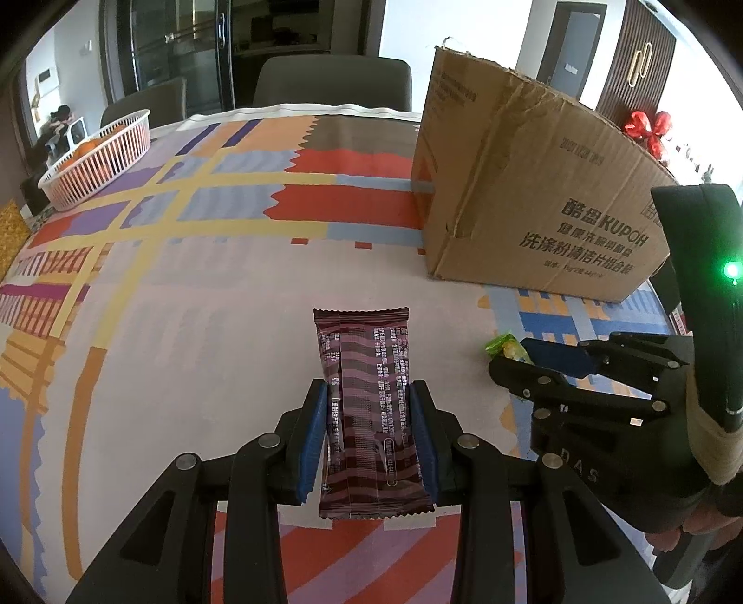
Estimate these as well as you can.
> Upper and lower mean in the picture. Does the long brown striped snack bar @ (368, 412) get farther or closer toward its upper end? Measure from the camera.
farther
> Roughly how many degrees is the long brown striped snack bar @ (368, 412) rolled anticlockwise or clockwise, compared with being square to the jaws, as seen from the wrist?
6 degrees anticlockwise
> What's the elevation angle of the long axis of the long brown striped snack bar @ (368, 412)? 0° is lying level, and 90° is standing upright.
6 degrees
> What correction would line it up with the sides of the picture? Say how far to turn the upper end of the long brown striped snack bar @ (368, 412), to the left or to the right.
turn it 4 degrees to the right
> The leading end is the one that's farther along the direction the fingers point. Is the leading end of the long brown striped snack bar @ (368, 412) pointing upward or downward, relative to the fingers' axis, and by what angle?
48 degrees upward
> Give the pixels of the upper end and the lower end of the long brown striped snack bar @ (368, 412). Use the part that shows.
(360, 306) and (376, 518)
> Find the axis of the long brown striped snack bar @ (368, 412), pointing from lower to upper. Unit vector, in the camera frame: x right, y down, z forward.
x=-0.08, y=-0.86, z=0.50
